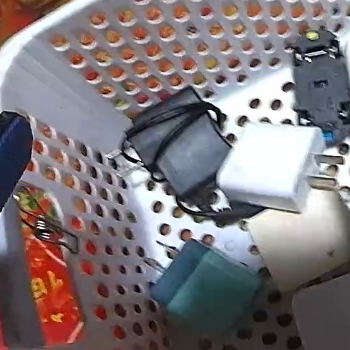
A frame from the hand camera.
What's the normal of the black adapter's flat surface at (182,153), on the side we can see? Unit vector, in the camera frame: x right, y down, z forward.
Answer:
(-0.15, -0.07, -0.99)
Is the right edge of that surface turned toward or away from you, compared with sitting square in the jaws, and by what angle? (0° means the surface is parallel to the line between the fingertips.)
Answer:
6° toward
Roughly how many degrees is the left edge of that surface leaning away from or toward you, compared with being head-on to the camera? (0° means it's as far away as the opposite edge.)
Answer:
7° away
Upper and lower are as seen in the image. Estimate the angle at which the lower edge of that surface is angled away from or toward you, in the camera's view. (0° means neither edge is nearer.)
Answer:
7° toward
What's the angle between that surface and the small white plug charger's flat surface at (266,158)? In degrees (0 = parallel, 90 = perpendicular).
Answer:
26°
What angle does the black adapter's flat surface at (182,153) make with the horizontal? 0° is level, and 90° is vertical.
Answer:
18°
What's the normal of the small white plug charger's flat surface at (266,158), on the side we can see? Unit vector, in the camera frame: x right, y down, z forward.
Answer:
(-0.42, -0.39, -0.82)
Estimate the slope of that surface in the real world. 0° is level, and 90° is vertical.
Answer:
9°
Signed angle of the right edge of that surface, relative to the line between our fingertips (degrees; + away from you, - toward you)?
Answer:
-23
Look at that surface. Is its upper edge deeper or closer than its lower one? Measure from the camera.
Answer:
deeper
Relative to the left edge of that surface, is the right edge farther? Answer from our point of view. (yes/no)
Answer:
no
